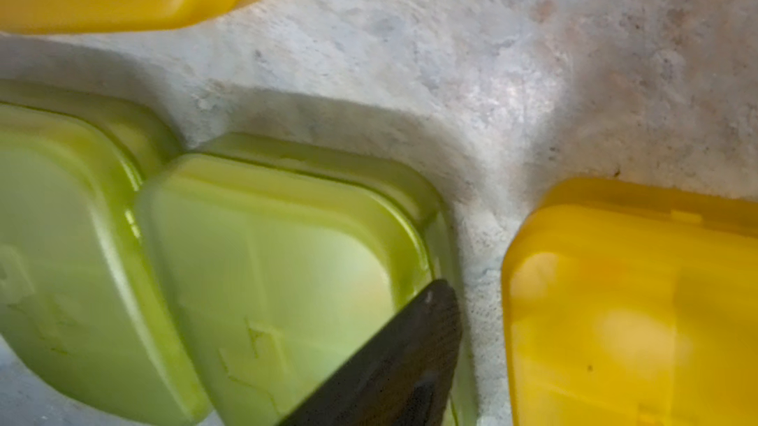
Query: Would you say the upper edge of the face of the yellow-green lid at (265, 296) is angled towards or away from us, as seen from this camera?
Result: towards
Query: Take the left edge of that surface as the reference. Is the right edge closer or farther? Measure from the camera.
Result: closer
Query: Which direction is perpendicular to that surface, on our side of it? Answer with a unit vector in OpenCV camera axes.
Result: (-0.58, 0.55, -0.61)
